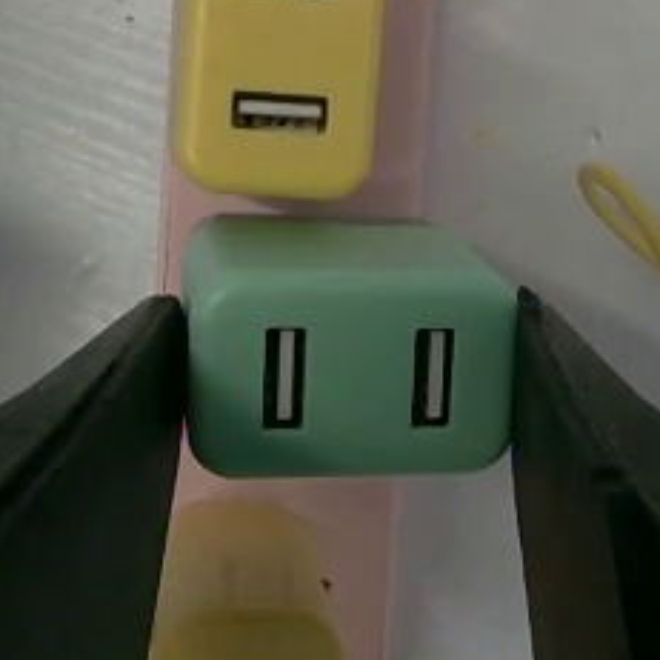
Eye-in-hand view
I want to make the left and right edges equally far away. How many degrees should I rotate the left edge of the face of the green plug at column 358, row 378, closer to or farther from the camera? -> Turn it farther from the camera by 6 degrees.
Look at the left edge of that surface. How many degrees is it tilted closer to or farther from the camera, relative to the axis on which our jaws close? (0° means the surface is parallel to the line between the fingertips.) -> Closer to the camera by 8 degrees.
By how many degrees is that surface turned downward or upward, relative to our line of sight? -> Downward by 15 degrees.
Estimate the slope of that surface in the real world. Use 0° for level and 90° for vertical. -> 10 degrees.
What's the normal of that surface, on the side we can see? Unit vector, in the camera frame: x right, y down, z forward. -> x=0.08, y=0.21, z=-0.97
